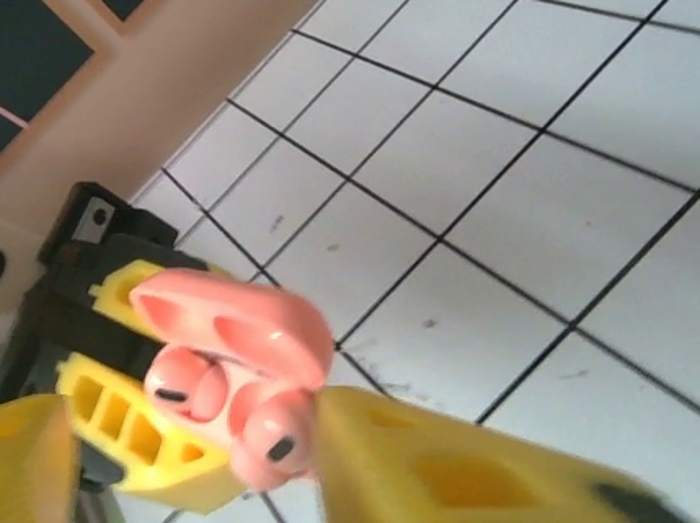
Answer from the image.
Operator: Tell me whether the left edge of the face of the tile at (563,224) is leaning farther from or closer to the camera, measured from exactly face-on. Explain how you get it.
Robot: Normal (right, down, forward): [-0.43, -0.47, -0.77]
Result: farther
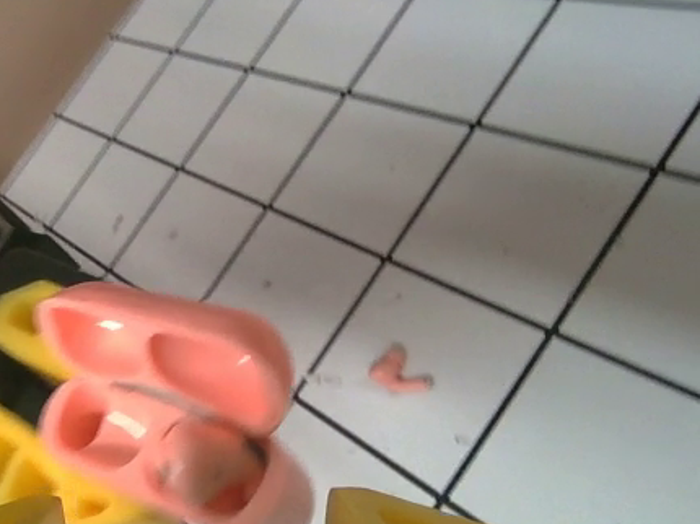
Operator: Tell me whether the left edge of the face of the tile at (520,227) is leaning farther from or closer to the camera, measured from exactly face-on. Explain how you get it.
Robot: Normal (right, down, forward): [-0.33, -0.44, -0.83]
Result: farther
